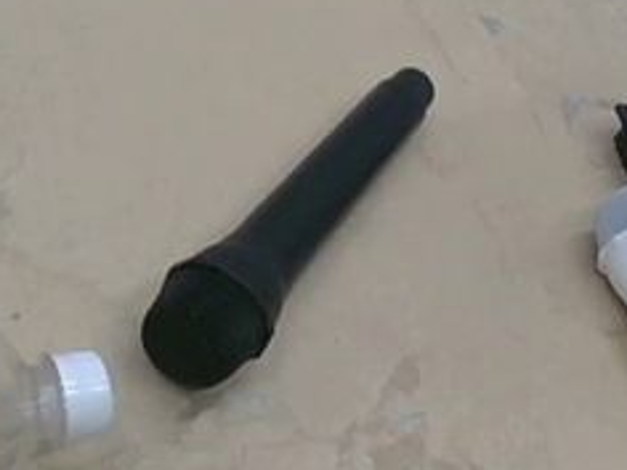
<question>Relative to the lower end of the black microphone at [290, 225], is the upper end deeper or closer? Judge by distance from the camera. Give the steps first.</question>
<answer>Ends: upper [421, 70]; lower [164, 374]
Axis, lower to upper (right, down, forward): x=0.42, y=-0.52, z=0.75
Result: Deeper.</answer>
